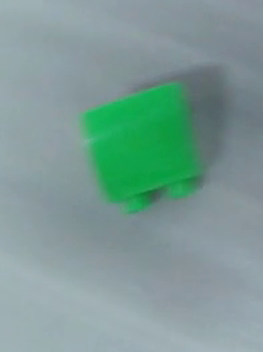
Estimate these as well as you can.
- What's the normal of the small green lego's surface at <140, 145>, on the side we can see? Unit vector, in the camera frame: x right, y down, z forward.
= [-0.13, 0.27, -0.95]
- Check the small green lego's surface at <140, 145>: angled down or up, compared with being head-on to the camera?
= down
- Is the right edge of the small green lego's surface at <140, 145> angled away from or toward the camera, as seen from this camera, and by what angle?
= 7° toward
